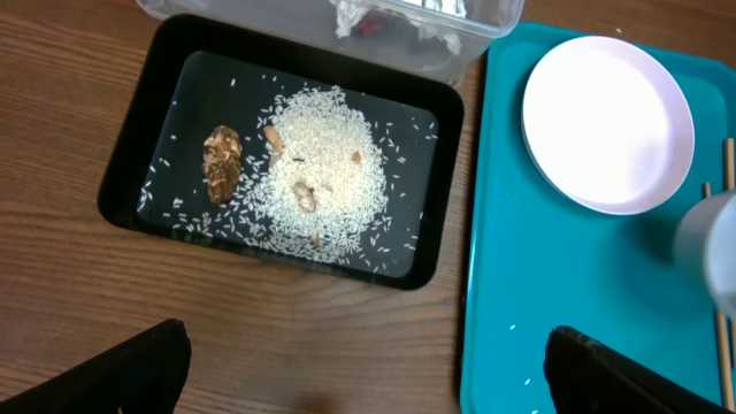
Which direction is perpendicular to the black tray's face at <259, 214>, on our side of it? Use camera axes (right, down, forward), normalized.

x=0.13, y=-0.15, z=-0.98

